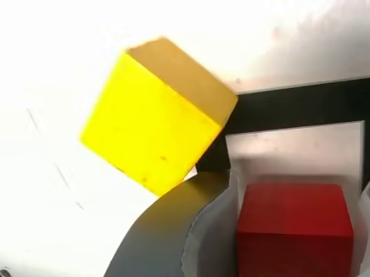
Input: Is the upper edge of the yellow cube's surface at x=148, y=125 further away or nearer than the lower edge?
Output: nearer
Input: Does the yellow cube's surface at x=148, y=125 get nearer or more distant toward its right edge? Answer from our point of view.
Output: nearer
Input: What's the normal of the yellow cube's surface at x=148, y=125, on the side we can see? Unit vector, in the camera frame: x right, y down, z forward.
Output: [-0.26, 0.33, -0.91]
